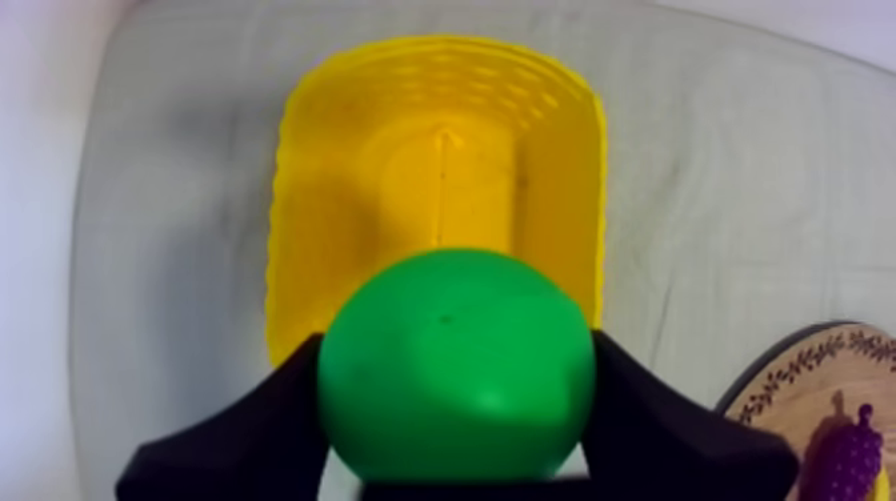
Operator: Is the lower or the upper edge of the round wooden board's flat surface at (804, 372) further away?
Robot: Lower
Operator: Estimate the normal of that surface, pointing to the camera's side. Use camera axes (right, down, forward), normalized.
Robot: x=-0.04, y=0.08, z=-1.00
